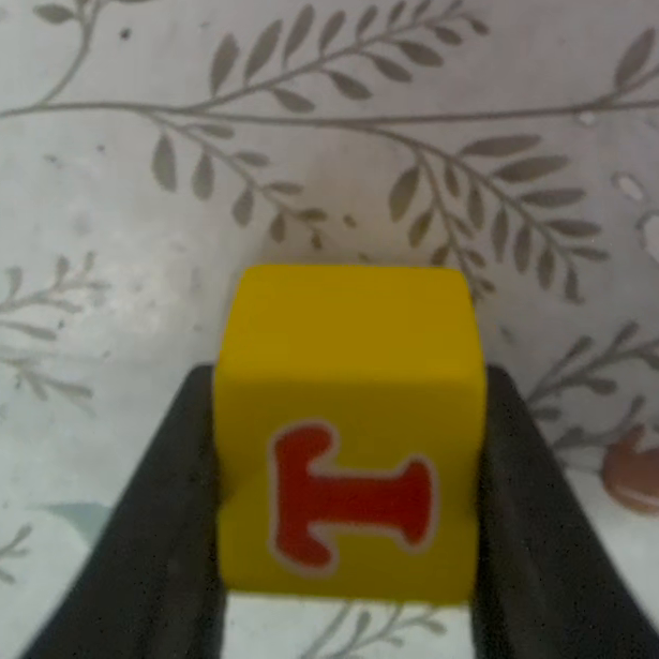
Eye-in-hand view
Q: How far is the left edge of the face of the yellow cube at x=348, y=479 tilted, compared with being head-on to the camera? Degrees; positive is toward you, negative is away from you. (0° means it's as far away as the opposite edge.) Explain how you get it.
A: Normal (right, down, forward): [-0.05, 0.49, -0.87]
Result: -2
